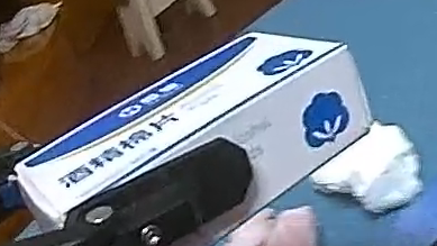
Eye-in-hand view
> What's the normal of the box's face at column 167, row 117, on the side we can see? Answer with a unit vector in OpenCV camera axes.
[-0.32, -0.84, -0.43]
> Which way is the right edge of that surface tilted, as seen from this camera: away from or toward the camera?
toward the camera
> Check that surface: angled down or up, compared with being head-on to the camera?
up
